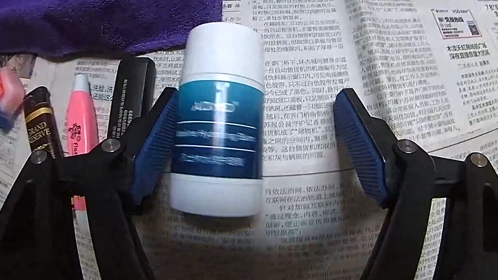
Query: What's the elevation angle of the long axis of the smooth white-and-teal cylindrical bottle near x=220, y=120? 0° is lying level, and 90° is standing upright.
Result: 2 deg
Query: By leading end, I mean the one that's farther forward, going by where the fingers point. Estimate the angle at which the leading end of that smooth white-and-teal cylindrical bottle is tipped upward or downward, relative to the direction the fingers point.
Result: Upward by 43 deg
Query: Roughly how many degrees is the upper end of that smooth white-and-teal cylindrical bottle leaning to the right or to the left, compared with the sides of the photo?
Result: To the right by 2 deg
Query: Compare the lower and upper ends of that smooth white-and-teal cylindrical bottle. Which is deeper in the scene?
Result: The upper end
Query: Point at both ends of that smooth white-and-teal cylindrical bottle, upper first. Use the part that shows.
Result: x=225, y=22 and x=218, y=217
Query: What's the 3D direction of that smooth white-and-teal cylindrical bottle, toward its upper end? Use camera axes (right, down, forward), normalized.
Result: [0.00, -0.99, 0.12]
